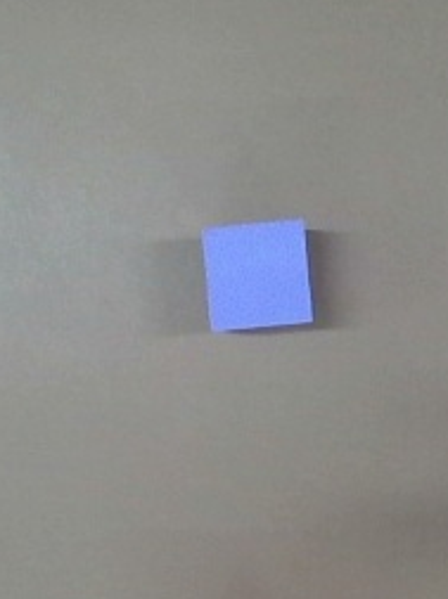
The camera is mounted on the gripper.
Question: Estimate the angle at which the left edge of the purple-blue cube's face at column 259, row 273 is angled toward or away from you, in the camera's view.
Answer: 1° away from me.

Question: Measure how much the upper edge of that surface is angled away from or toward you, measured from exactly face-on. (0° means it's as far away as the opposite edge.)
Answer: 1° away from me.

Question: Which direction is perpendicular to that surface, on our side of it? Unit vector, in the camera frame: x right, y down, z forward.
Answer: x=-0.06, y=0.00, z=-1.00

